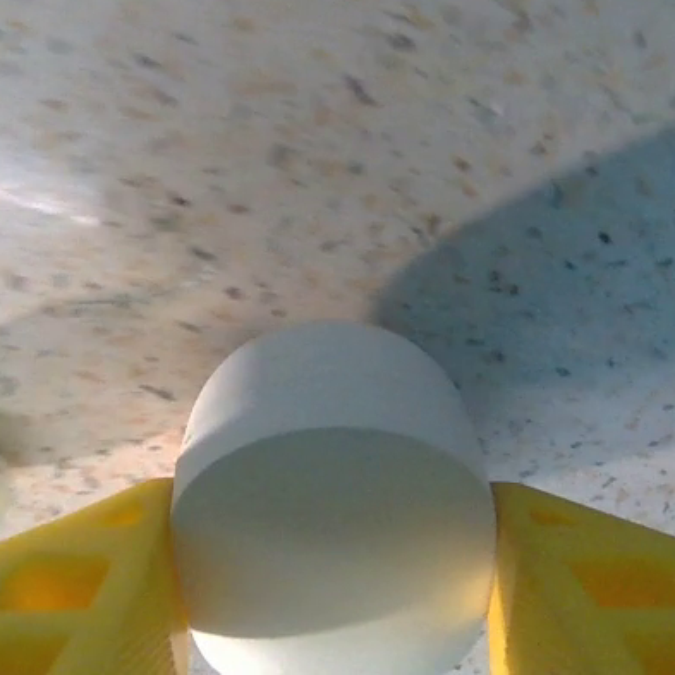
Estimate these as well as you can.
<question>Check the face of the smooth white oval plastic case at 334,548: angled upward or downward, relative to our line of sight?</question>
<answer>Downward.</answer>
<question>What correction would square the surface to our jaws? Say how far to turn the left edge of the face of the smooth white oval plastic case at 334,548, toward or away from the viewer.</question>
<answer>Turn it away from the viewer by 2°.</answer>
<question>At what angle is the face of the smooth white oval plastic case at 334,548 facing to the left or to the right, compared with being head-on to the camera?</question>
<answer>To the right by 3°.</answer>
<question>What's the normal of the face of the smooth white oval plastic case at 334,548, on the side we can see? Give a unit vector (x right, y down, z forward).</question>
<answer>x=0.05, y=0.43, z=-0.90</answer>
